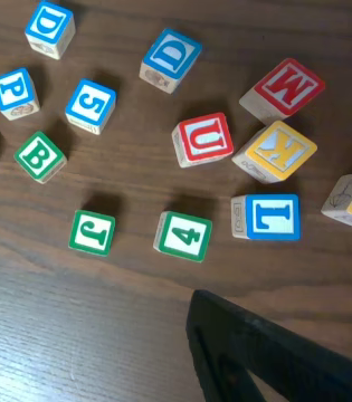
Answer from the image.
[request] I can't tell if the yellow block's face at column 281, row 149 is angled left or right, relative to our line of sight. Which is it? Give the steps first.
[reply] Normal (right, down, forward): x=0.17, y=-0.05, z=-0.98
Result: Right.
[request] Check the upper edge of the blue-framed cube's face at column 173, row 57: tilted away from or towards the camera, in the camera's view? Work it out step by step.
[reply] Normal (right, down, forward): x=0.17, y=-0.07, z=-0.98
Result: Away.
